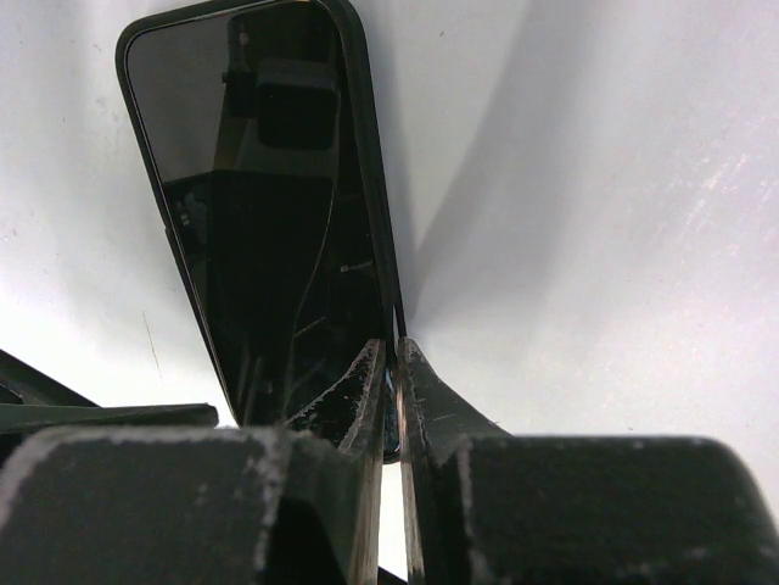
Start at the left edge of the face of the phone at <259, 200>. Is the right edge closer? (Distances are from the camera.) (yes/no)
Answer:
Yes.
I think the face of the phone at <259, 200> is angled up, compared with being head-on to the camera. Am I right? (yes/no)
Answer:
No.
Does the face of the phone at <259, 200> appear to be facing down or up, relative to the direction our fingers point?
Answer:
Up.
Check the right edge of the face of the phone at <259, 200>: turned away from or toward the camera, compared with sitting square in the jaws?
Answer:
Toward the camera.
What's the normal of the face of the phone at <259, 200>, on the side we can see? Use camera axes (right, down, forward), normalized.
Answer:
[-0.26, 0.42, -0.87]
